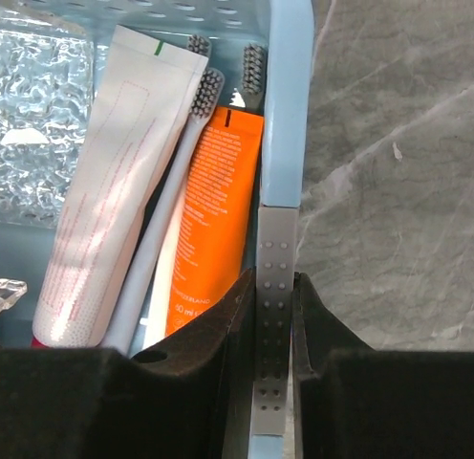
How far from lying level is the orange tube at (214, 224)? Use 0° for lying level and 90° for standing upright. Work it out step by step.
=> Ends: upper (241, 110); lower (186, 339)
Axis, lower to upper (right, down, forward): [0.24, -0.94, -0.25]
Up: [-0.10, 0.27, -0.96]
Result: 2 degrees
